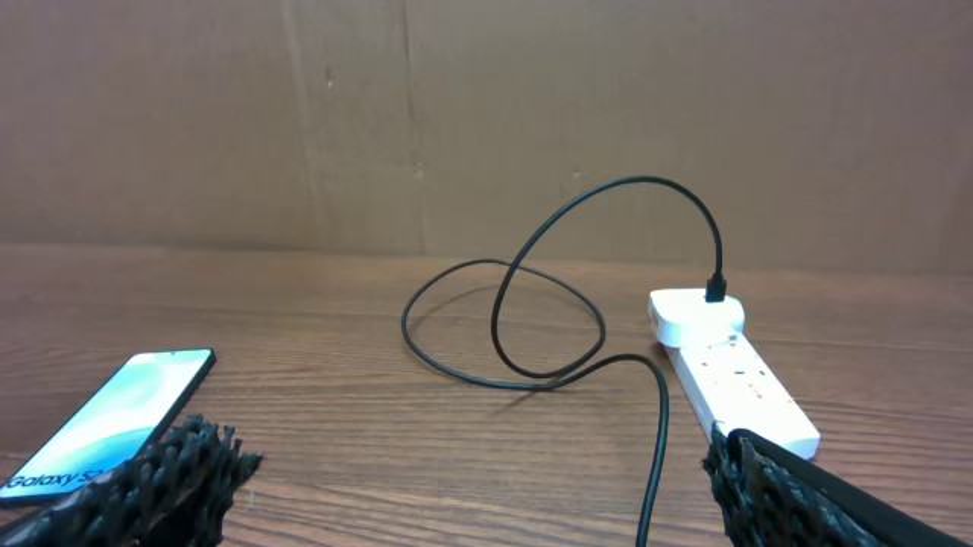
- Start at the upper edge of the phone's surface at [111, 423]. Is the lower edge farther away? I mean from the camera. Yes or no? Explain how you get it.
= Normal (right, down, forward): (-0.04, -0.90, -0.44)
Result: No.
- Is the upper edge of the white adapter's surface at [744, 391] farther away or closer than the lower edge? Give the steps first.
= Normal (right, down, forward): (-0.05, -0.90, -0.43)
Result: Farther away.
